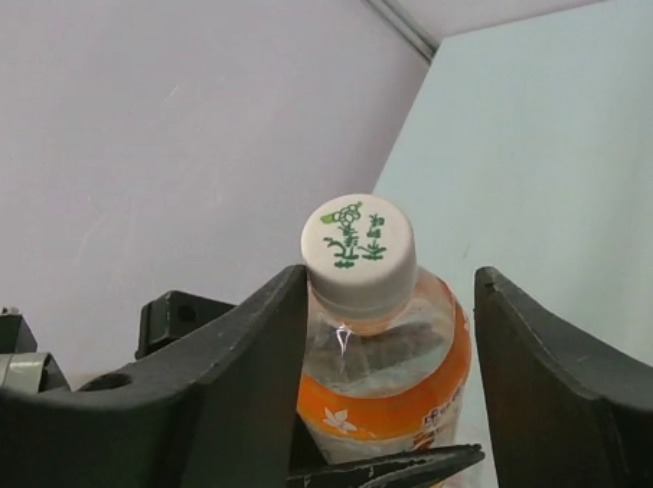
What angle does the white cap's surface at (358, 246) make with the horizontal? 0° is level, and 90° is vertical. 42°.
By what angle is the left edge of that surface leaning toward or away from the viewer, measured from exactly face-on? 4° away from the viewer.
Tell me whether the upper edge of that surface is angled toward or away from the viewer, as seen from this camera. Away from the viewer.
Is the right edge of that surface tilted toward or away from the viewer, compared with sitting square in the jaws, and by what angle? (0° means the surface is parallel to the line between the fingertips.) 1° away from the viewer.
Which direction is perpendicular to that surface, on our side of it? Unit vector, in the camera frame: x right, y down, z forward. [-0.10, -0.52, -0.85]
